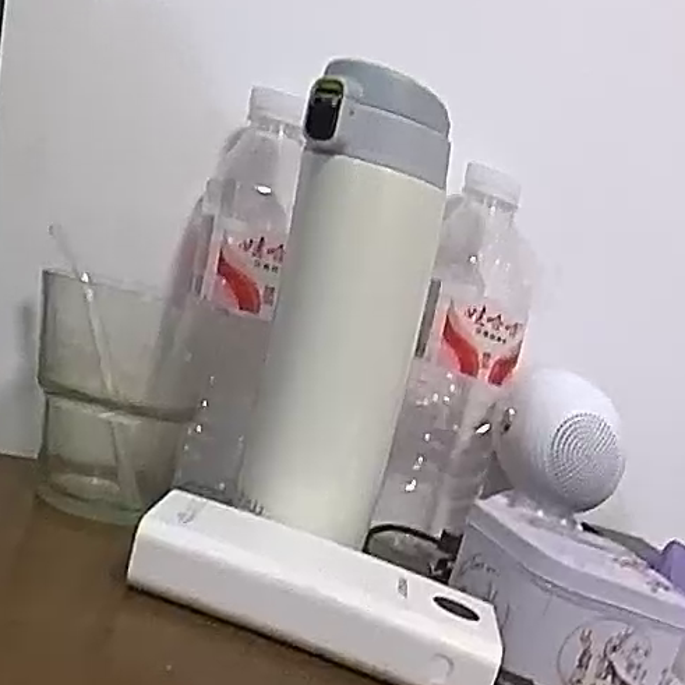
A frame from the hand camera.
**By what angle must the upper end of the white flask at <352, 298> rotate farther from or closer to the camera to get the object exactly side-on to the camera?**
Turn it 2° farther from the camera.

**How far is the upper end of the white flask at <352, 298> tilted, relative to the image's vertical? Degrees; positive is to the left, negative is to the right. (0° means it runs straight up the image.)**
-10

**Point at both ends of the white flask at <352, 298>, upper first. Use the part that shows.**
<382, 65> and <304, 531>

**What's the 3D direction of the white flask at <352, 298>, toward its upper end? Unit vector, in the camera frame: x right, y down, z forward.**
x=0.23, y=-0.97, z=-0.07

